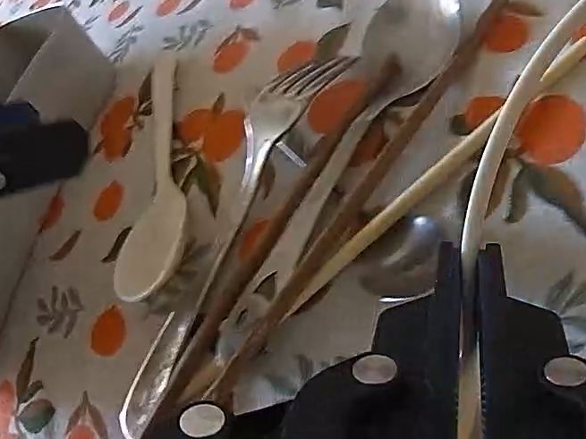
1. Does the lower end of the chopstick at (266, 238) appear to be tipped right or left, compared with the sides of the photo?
left
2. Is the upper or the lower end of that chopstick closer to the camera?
lower
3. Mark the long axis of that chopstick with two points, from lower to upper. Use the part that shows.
(152, 422) and (392, 58)
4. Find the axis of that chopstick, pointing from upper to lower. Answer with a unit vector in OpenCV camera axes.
x=-0.55, y=0.81, z=-0.20
